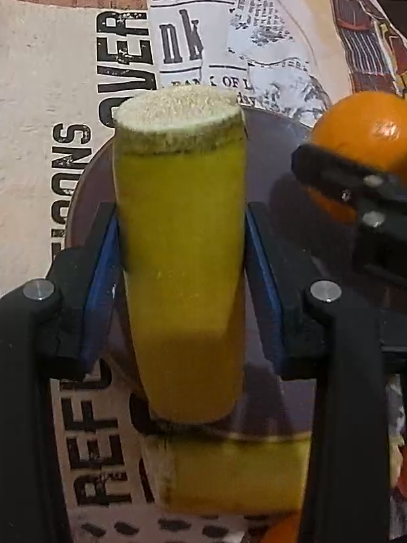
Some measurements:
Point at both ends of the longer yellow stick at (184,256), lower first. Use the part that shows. (193,423) and (177,86)
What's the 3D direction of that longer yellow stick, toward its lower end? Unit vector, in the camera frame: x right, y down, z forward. x=0.02, y=0.83, z=0.56
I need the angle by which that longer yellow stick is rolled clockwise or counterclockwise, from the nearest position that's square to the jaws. 3 degrees counterclockwise
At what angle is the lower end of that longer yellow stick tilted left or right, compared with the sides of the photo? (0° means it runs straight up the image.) 3 degrees right
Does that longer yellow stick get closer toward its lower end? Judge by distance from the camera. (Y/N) N
